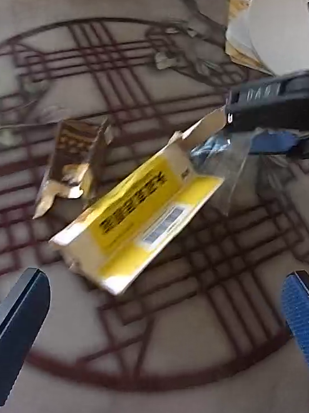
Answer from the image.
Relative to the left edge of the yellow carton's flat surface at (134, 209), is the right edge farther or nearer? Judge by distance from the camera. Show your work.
Normal (right, down, forward): (0.54, -0.06, -0.84)
Result: Farther.
